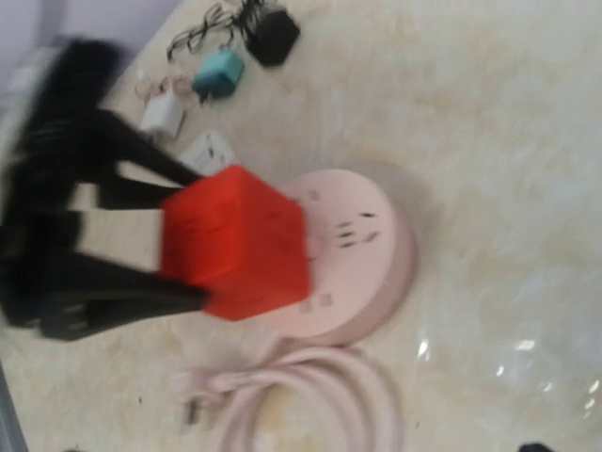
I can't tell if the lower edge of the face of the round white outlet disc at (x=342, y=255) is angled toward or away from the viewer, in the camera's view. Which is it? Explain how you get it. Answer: Normal (right, down, forward): [-0.53, -0.40, -0.75]
Result: Toward the viewer.
